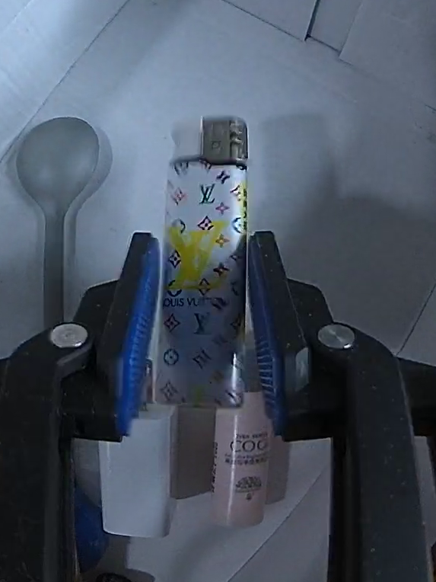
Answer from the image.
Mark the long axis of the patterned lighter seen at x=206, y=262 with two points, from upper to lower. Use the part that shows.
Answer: x=219, y=117 and x=192, y=405
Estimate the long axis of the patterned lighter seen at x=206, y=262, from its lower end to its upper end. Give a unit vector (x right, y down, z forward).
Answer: (0.09, -1.00, 0.02)
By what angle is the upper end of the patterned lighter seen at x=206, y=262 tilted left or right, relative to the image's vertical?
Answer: right by 5 degrees
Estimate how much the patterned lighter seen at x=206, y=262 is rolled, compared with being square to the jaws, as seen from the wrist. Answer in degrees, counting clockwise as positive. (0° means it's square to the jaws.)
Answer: 6
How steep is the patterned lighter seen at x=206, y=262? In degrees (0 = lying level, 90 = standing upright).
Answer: 1 degree
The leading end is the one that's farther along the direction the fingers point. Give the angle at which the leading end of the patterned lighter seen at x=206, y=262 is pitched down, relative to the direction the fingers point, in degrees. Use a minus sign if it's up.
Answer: -54
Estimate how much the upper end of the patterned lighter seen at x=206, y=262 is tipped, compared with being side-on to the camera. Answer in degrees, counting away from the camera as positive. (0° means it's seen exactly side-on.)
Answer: 5
